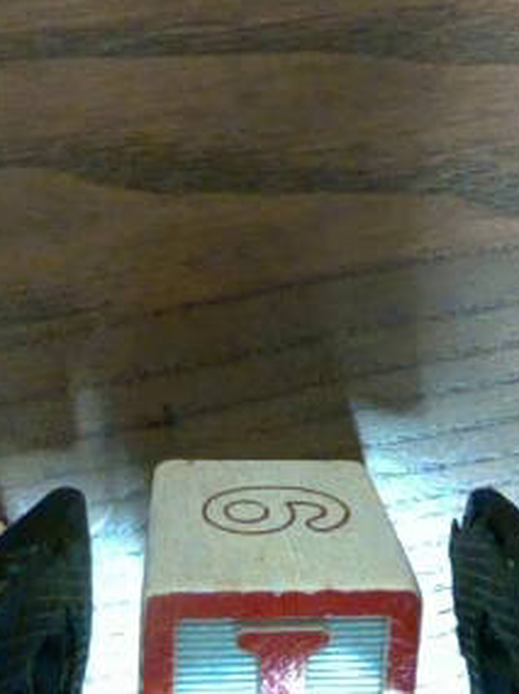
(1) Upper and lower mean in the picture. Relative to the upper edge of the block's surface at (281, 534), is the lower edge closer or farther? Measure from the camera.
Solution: closer
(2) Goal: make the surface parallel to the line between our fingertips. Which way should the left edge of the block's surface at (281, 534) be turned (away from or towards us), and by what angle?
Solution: turn it away from us by 1°
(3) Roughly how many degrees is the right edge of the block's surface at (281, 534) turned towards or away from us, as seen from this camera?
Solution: away from us by 3°
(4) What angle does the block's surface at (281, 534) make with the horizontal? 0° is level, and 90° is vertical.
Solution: 88°
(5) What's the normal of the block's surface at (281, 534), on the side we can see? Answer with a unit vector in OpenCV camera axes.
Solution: (0.02, -0.94, -0.34)
